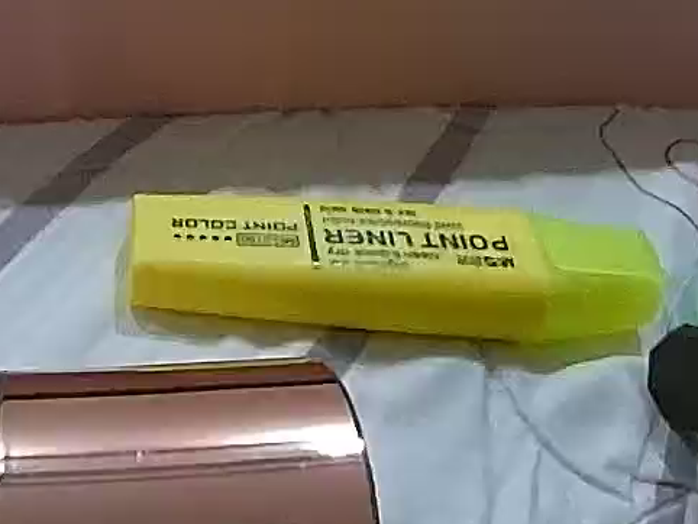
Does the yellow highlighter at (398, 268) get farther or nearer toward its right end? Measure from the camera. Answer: Farther
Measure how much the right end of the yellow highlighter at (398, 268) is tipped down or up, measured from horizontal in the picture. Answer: 5 deg down
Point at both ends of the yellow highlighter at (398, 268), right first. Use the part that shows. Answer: (663, 295) and (130, 244)
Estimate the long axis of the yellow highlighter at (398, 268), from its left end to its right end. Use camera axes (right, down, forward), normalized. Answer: (0.97, 0.09, 0.23)
